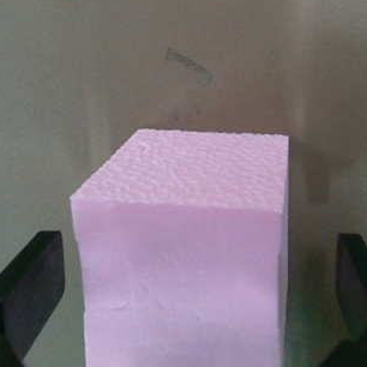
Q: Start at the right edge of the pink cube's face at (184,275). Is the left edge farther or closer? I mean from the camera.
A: farther
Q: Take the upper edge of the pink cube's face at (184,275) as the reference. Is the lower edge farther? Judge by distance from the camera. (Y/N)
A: Y
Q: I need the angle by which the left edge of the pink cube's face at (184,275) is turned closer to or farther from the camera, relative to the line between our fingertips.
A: 8° farther from the camera
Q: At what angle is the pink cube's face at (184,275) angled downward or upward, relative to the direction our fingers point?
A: 7° downward
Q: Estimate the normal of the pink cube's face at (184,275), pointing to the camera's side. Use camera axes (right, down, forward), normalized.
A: (-0.22, 0.40, -0.89)
